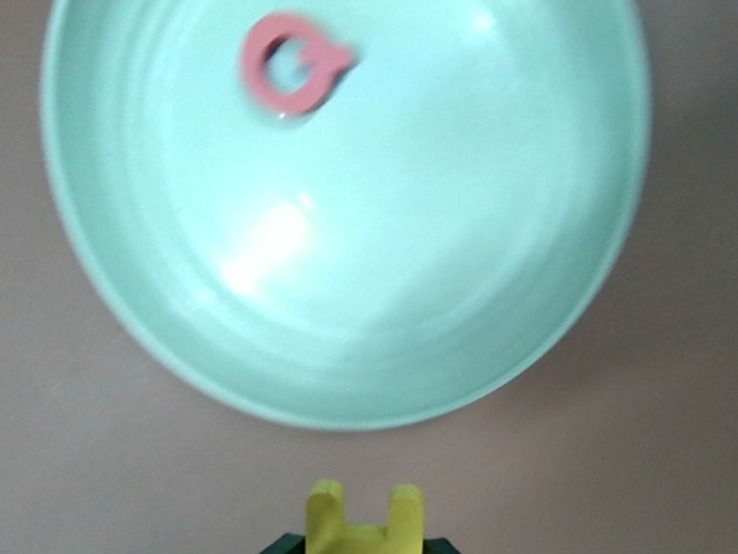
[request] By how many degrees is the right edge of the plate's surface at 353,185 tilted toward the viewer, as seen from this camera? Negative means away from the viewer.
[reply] 7
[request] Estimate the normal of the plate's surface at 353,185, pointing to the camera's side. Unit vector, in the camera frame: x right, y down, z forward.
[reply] [-0.09, 0.13, -0.99]
